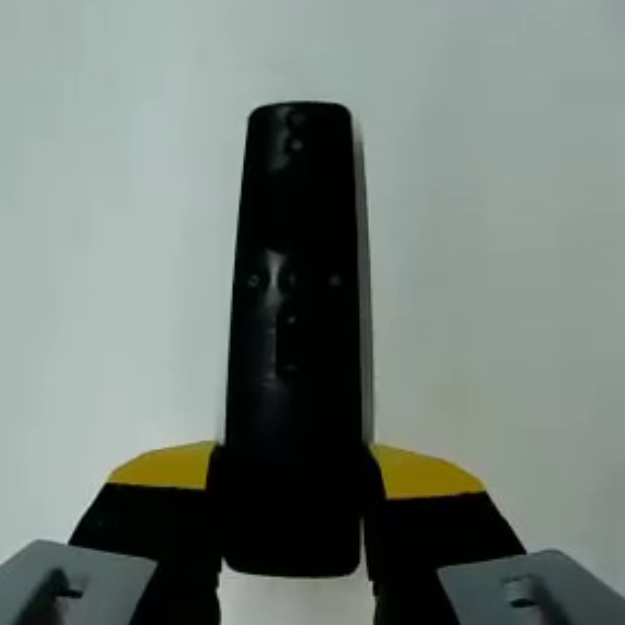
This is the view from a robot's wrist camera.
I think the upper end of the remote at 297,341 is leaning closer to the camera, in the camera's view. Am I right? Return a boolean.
False
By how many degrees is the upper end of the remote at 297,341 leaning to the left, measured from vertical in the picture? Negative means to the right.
-1
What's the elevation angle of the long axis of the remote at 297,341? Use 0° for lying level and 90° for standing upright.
1 degree
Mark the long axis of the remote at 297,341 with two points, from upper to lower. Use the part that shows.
301,103 and 294,575
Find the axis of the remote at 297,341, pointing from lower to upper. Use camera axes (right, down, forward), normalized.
[0.00, -0.97, 0.24]
